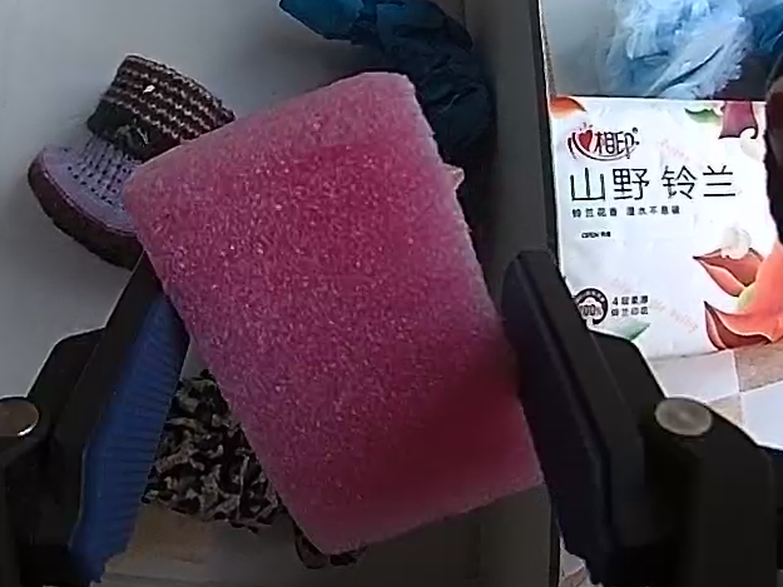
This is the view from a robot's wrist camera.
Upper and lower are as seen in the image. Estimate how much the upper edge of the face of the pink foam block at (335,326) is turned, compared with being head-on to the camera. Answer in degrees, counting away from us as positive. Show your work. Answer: Normal (right, down, forward): x=0.09, y=0.29, z=-0.95
Result: -19
